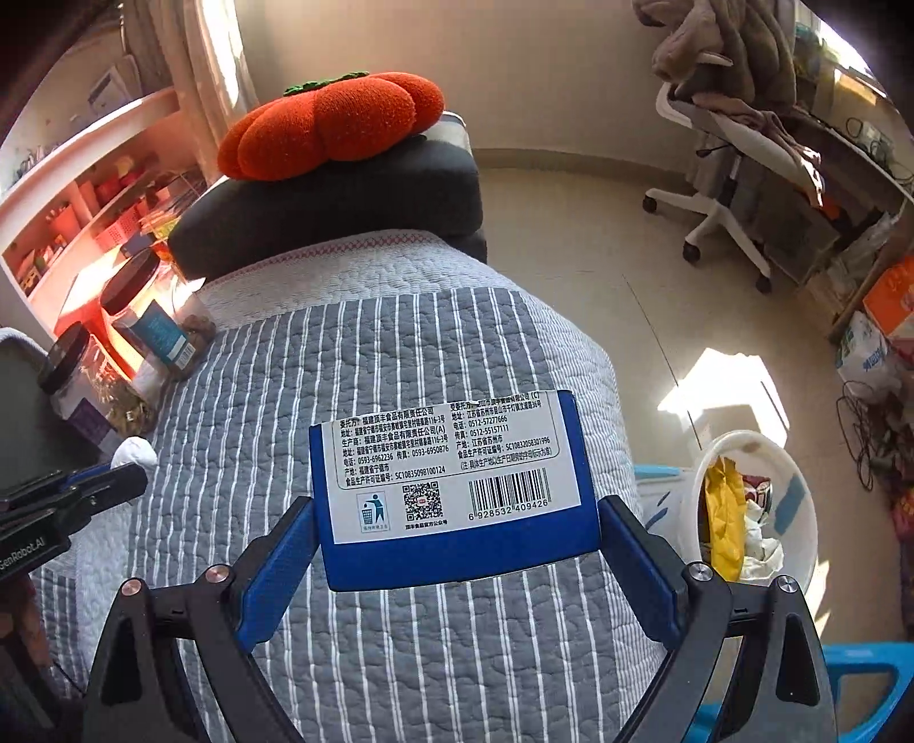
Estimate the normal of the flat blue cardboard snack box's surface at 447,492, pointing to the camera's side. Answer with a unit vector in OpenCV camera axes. [0.00, -0.39, -0.92]
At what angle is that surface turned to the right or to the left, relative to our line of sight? Left by 1°.
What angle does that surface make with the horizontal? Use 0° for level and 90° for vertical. 14°.
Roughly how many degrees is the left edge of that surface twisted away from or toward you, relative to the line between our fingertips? 0°.
